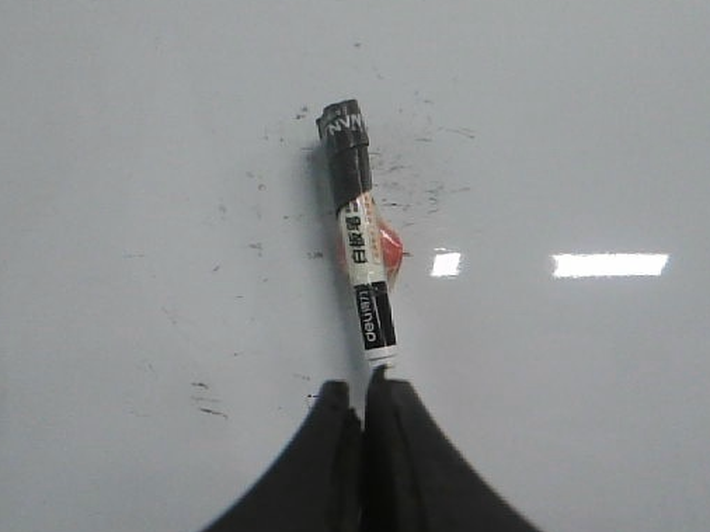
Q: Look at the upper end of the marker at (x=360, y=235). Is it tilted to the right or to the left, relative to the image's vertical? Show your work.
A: Ends: upper (x=337, y=102); lower (x=382, y=365)
Result: Left.
